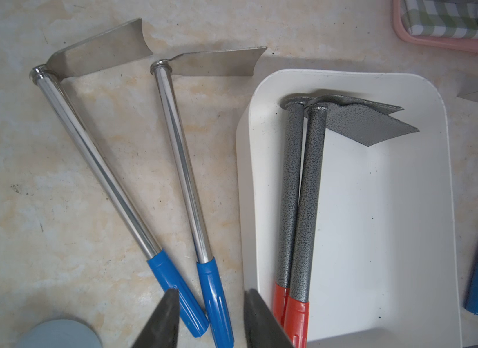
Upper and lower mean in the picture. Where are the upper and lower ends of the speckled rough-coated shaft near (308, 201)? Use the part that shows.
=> (319, 104) and (298, 300)
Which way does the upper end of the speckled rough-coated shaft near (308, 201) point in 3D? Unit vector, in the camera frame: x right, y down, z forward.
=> [0.14, -0.98, 0.13]
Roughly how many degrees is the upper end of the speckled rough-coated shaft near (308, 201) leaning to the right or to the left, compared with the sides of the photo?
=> 6 degrees right
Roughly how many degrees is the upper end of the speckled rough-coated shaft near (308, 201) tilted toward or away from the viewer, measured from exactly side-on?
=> 4 degrees away
